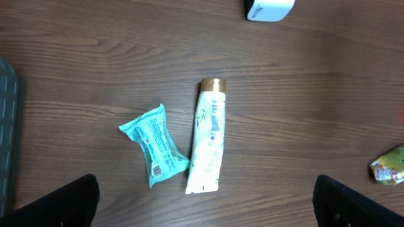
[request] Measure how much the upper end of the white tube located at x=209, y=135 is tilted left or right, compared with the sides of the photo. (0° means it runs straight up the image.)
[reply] right by 6°
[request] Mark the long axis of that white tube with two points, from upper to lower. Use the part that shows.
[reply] x=216, y=78 and x=202, y=196
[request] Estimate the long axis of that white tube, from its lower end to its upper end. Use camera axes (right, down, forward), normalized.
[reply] (0.11, -0.99, 0.03)
